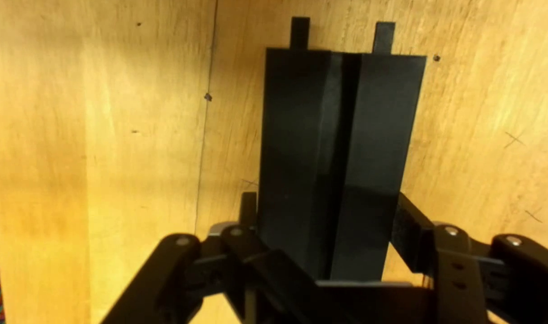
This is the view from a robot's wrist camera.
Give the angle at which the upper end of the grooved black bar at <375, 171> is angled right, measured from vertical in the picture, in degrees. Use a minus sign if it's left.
11
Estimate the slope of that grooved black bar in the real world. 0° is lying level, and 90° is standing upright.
3°.
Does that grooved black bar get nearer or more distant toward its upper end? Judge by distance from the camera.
Nearer.
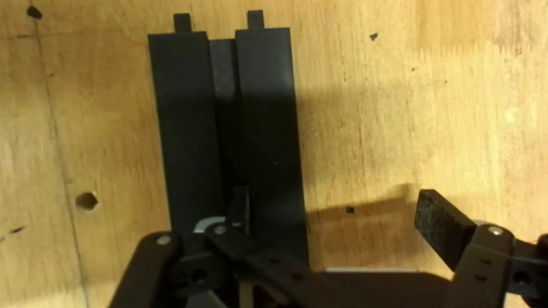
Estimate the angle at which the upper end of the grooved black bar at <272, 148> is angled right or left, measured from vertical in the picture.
5° left.
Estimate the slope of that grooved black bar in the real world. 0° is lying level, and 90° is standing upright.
0°.
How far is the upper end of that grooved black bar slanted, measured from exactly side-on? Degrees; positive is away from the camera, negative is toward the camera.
-4
